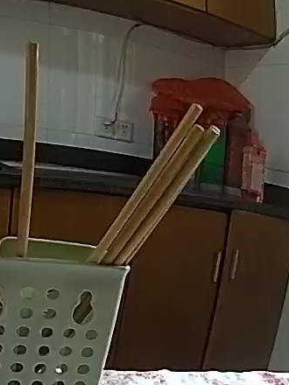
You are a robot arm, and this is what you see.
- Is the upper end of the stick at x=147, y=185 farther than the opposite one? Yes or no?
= No
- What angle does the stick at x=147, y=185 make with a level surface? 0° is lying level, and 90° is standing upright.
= 63°
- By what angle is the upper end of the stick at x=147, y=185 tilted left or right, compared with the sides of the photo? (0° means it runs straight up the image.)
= 33° right
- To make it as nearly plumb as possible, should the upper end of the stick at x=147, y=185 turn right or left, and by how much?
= Turn it 26° left
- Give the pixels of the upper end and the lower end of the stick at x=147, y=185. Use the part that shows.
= x=199, y=104 and x=93, y=265
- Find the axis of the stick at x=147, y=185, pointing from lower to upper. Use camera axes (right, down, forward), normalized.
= x=0.56, y=-0.81, z=-0.17
